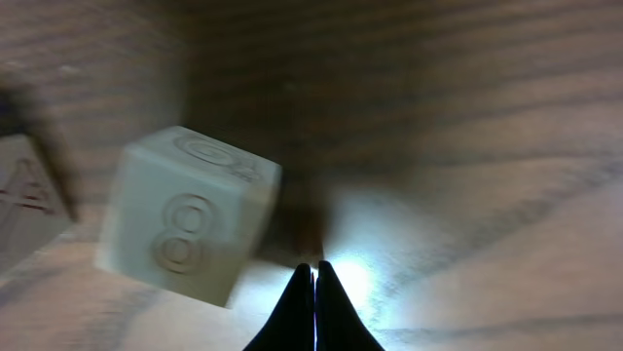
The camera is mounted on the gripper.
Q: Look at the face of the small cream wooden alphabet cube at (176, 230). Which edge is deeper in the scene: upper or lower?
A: the lower edge
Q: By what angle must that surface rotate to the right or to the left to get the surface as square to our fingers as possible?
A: turn it 3 degrees to the left
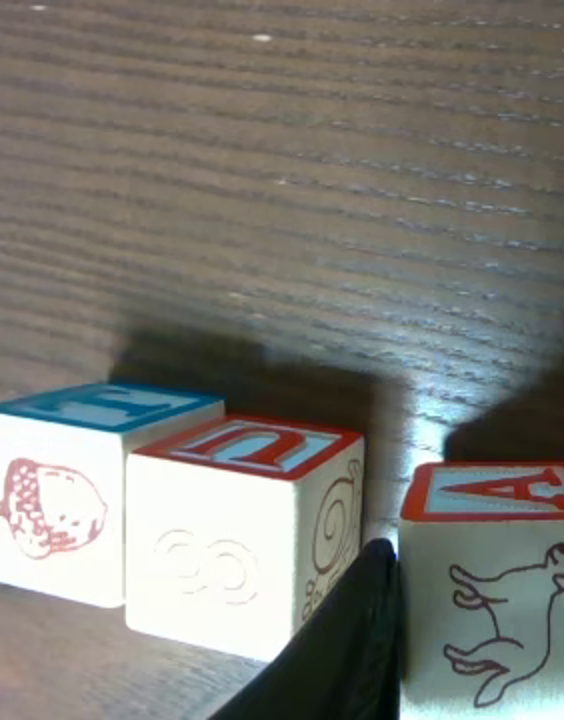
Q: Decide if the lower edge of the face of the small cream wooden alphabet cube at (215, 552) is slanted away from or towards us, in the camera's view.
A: away from us
